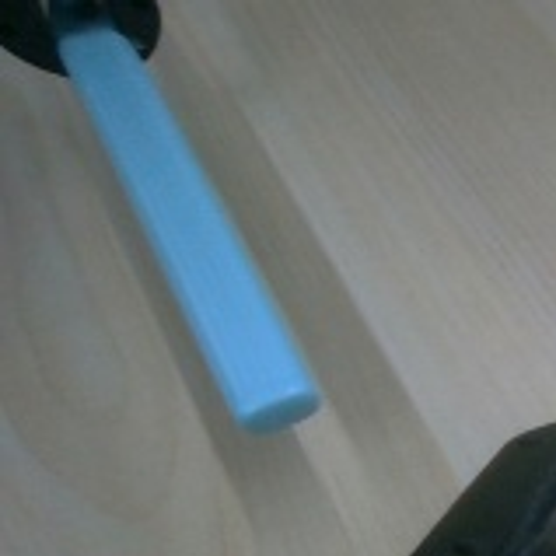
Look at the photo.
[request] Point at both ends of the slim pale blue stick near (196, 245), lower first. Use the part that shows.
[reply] (288, 425) and (80, 24)
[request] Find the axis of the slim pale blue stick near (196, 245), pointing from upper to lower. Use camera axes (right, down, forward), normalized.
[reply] [0.29, 0.65, -0.70]
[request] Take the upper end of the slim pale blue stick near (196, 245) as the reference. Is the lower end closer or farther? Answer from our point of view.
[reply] closer
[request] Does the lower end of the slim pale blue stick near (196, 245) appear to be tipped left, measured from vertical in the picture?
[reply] nope
